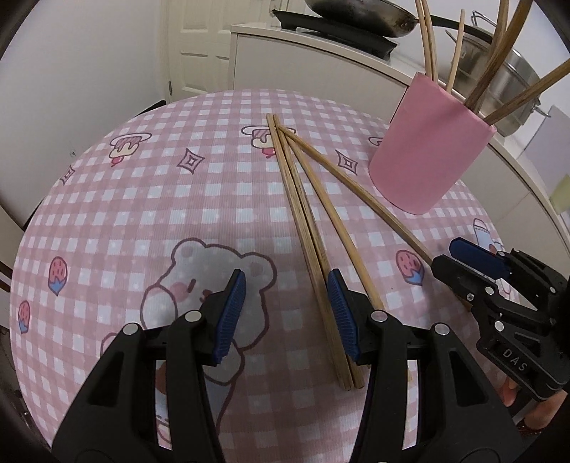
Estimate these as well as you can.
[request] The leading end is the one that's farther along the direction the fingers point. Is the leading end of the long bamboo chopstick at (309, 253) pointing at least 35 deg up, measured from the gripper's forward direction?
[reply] yes
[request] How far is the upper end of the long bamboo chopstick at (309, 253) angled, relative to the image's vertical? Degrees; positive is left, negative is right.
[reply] 16
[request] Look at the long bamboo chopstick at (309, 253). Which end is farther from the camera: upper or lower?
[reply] the upper end
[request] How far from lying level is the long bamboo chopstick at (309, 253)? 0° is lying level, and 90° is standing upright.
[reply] 1 deg
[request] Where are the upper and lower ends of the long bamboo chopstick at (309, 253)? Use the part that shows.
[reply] (267, 114) and (347, 390)
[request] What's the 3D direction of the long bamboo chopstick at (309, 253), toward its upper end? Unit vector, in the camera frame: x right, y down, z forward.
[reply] (-0.21, -0.86, 0.46)
